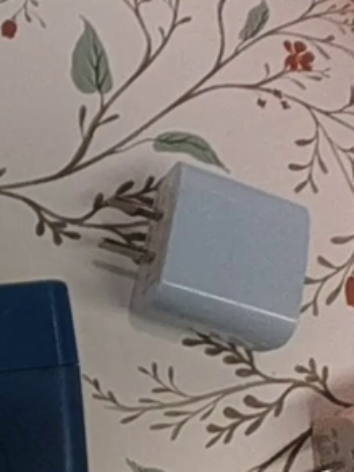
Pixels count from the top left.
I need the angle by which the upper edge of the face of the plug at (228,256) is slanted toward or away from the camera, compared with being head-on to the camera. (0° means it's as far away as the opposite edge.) 15° away from the camera
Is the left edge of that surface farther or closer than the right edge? Closer
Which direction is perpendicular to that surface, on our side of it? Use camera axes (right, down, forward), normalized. x=0.34, y=-0.27, z=-0.90
